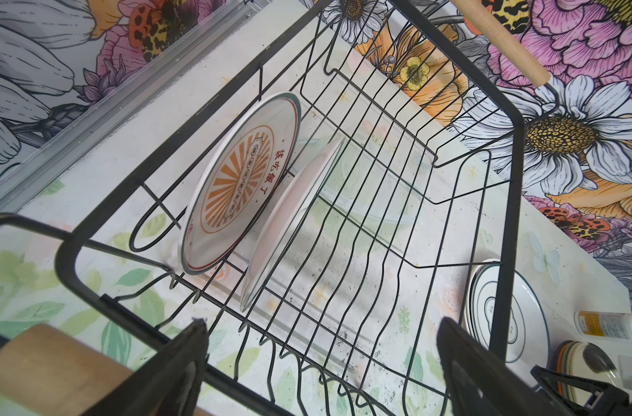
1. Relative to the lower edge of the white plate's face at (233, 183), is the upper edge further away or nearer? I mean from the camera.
Nearer.
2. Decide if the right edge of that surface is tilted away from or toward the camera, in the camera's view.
Away from the camera.
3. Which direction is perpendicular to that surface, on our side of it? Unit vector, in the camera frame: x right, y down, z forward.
(0.87, 0.50, -0.05)
